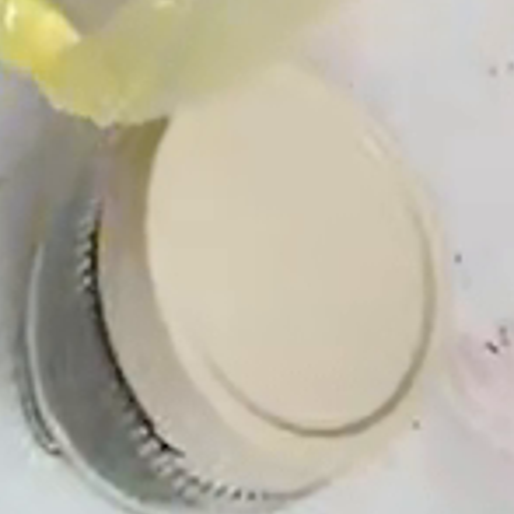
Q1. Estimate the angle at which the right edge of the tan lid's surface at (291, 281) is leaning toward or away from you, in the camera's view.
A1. 34° away

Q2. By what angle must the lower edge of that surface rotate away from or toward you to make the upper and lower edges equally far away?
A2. turn it 19° away from me

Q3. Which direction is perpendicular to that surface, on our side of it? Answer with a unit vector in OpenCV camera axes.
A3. [0.52, -0.28, -0.81]

